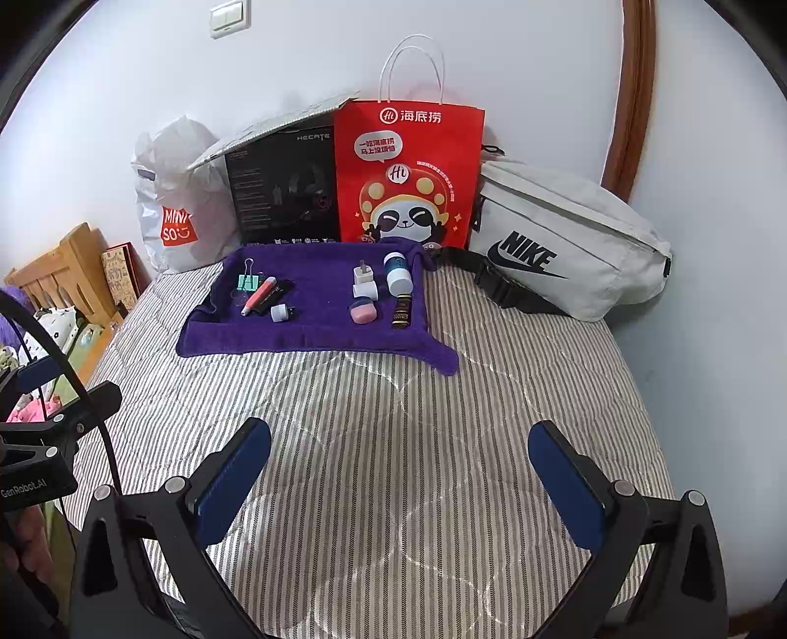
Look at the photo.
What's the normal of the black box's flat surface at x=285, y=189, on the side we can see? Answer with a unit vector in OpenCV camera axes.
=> [-0.04, 0.69, -0.72]
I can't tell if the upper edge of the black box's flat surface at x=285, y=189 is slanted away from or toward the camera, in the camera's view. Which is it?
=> toward
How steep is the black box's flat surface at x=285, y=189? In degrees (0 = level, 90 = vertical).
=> 90 degrees
